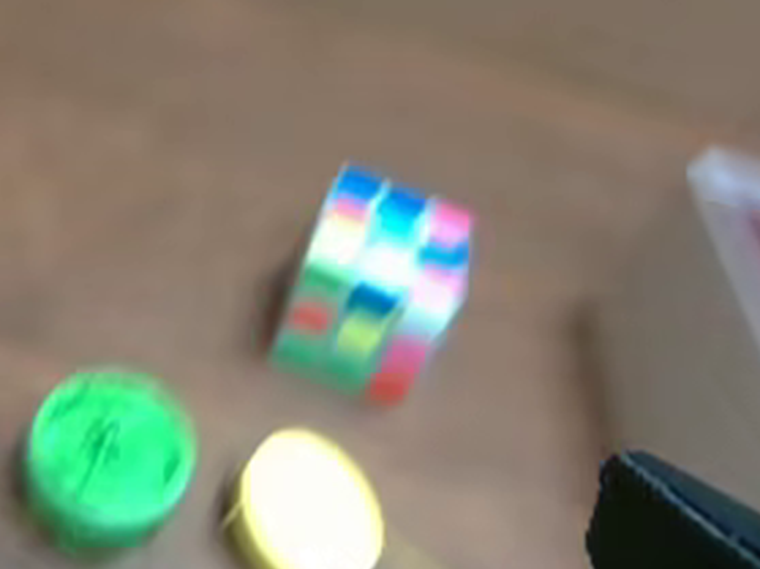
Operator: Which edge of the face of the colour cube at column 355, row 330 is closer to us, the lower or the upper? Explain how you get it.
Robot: Normal (right, down, forward): x=-0.12, y=0.62, z=-0.78
Result: The upper edge.
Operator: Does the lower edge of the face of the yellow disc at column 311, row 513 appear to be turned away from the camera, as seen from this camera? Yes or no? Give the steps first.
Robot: Normal (right, down, forward): x=0.50, y=-0.64, z=-0.58
Result: No.
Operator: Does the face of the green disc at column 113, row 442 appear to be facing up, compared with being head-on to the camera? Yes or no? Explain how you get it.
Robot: Normal (right, down, forward): x=0.39, y=-0.68, z=-0.62
Result: Yes.
